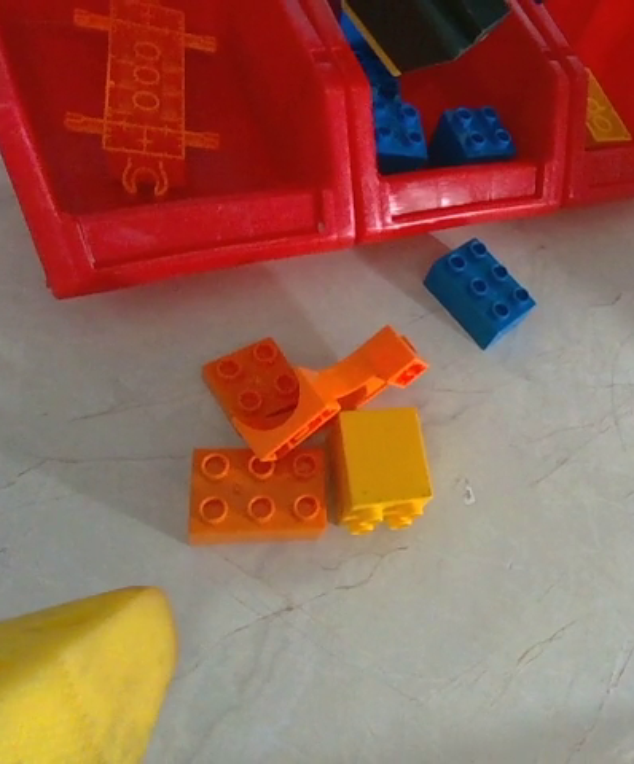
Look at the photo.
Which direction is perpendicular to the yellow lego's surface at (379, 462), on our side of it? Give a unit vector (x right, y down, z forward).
x=0.14, y=-0.42, z=-0.90
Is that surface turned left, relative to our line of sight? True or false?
False.
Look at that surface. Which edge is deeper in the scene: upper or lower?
The upper edge.
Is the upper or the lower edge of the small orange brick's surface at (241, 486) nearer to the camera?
The lower edge.
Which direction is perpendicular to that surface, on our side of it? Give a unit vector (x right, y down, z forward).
x=0.16, y=-0.42, z=-0.89
